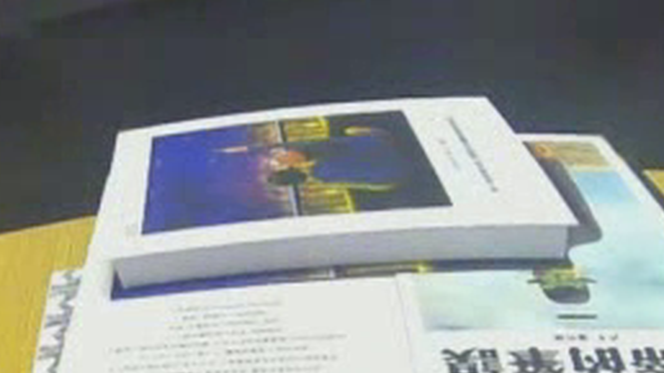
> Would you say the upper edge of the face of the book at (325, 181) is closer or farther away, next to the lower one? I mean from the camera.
Farther away.
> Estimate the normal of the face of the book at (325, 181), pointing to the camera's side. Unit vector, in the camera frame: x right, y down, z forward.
x=-0.13, y=-0.84, z=-0.53
